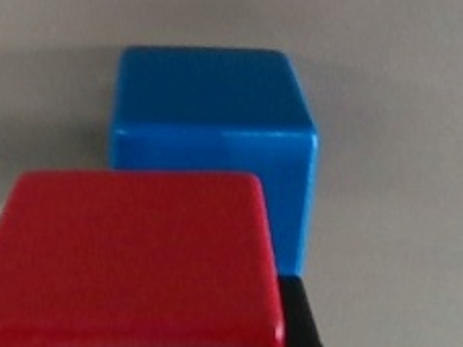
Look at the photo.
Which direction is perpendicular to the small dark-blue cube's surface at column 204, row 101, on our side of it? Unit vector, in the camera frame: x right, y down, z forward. (0.08, -0.85, -0.52)
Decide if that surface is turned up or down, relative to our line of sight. up
